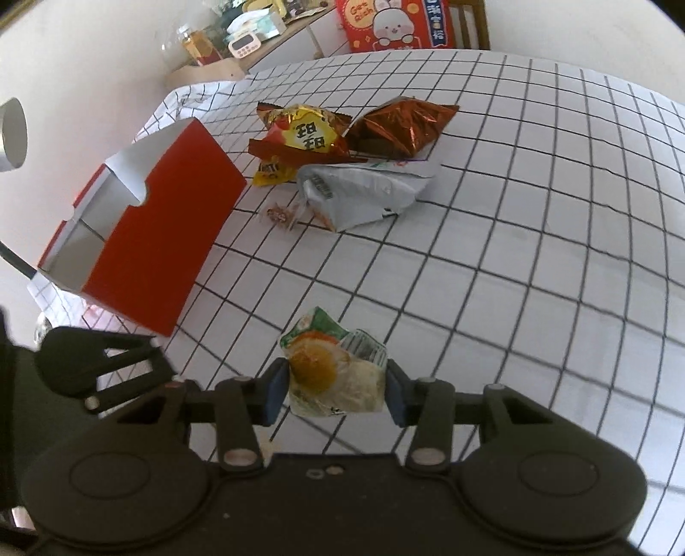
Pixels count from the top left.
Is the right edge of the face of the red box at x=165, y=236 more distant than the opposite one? yes
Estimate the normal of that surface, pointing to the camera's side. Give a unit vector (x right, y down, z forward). [0.89, 0.09, -0.44]
